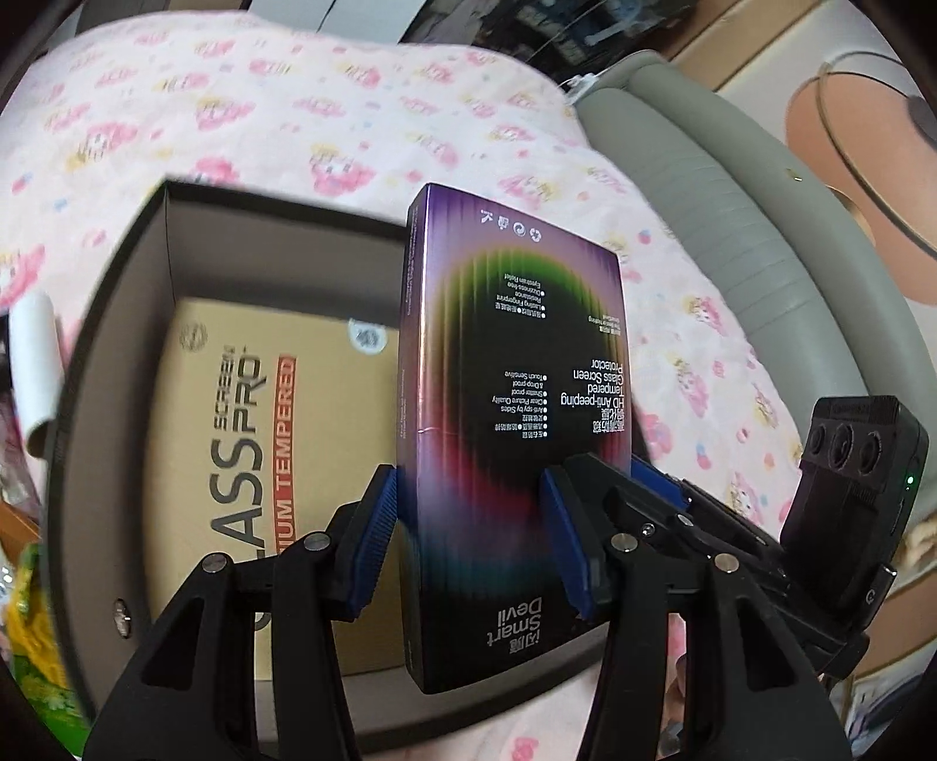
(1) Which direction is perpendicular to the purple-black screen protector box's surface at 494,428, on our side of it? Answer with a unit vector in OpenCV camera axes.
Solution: [0.45, -0.12, -0.88]
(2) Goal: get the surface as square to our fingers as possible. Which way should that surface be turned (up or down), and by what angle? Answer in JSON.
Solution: {"turn": "down", "degrees": 23}
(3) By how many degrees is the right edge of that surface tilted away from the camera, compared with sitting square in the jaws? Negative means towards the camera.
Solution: 26
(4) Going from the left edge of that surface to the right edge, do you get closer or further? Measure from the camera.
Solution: Further.
